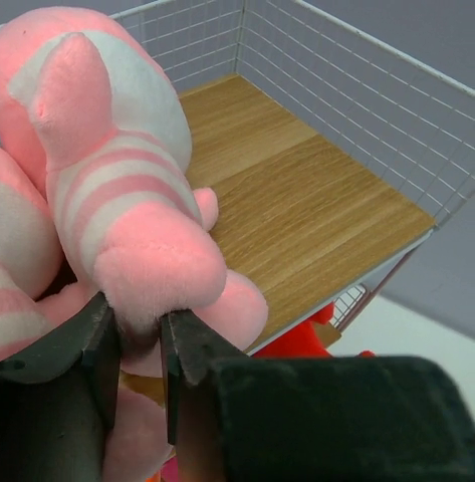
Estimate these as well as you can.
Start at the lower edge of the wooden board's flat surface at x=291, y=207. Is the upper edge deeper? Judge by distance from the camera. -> Yes
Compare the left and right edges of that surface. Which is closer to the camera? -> Left
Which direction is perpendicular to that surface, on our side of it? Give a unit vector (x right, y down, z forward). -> [0.15, -0.60, -0.79]
